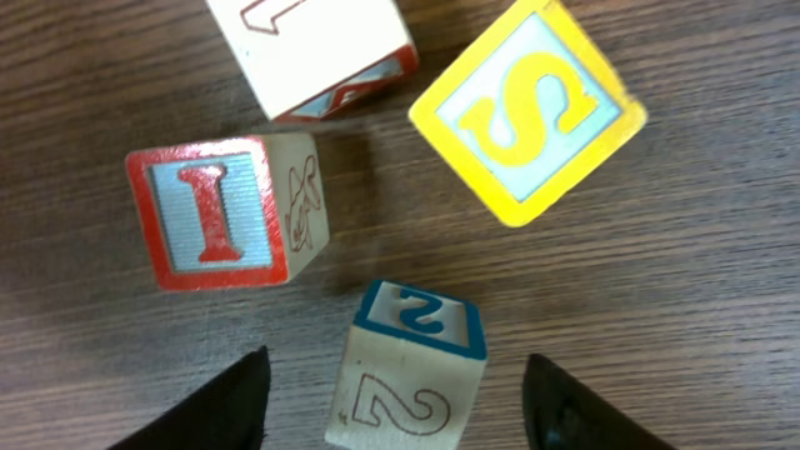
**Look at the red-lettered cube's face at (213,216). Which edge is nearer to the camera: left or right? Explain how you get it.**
Normal (right, down, forward): x=-0.10, y=0.23, z=-0.97
Result: the right edge

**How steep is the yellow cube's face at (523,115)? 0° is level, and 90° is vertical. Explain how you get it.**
Normal (right, down, forward): x=-0.11, y=0.25, z=-0.96
Up: x=-0.11, y=0.24, z=-0.97
Result: 1°

